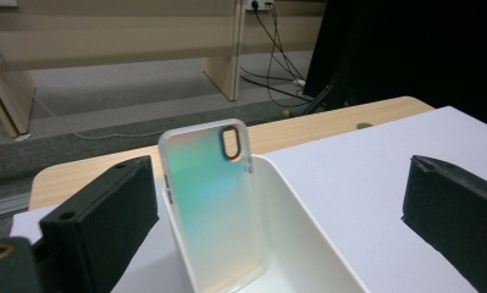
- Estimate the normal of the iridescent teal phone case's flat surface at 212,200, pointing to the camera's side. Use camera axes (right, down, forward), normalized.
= x=0.52, y=0.25, z=-0.82
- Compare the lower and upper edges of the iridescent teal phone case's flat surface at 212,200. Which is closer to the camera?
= Upper
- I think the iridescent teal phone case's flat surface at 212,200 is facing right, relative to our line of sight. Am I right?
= Yes
